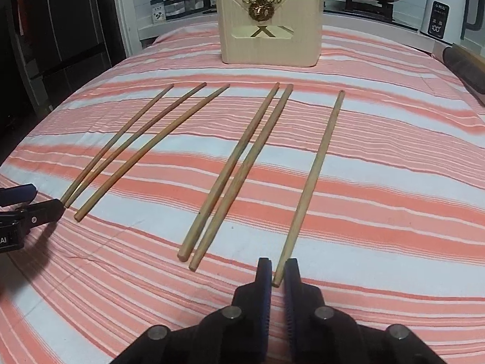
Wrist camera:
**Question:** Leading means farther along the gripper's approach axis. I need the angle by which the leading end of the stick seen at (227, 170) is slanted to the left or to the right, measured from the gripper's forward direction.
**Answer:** right by 17 degrees

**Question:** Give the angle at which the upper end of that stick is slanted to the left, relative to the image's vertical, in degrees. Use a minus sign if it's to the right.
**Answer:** -29

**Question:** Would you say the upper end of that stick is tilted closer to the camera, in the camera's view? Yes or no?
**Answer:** no

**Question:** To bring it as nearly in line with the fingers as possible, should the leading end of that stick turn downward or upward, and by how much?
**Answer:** turn it down by 35 degrees

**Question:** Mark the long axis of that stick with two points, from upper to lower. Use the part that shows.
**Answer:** (279, 83) and (181, 260)

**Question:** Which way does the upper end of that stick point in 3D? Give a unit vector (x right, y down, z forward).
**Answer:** (0.33, -0.70, 0.64)

